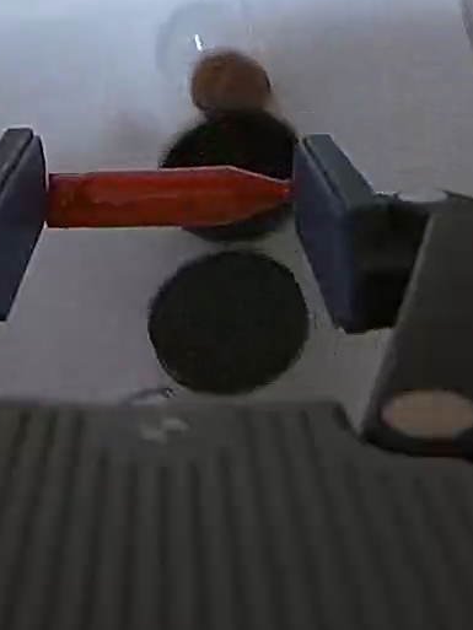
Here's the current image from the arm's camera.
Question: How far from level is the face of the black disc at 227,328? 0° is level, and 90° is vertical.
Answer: 8°

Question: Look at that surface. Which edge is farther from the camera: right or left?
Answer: the left edge

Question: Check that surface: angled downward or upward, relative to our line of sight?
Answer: upward

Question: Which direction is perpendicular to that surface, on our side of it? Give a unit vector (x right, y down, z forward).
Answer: x=-0.24, y=-0.38, z=-0.89

